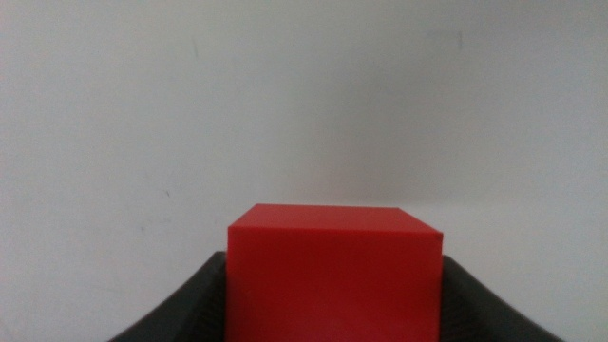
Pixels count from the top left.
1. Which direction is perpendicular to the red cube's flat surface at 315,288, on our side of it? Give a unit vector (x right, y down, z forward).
(0.00, -0.05, -1.00)
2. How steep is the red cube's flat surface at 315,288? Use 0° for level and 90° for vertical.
8°
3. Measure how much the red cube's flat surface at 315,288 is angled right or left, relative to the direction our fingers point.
0°
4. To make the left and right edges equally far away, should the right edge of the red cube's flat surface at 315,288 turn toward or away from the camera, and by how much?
turn it 1° toward the camera
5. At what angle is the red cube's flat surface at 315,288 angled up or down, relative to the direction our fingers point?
23° up
